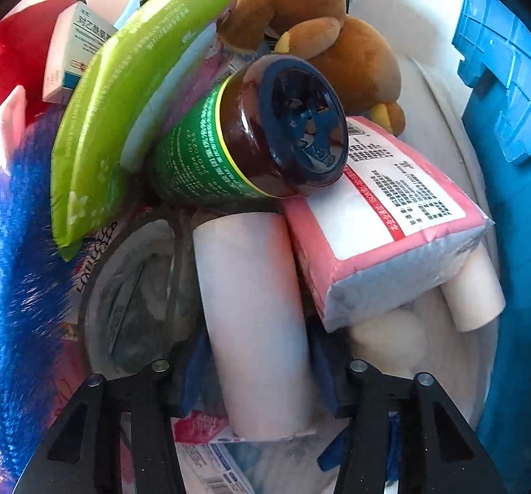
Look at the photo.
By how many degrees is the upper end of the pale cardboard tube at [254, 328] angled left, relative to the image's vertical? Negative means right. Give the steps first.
Ends: upper [236, 214]; lower [274, 439]
Result: 10
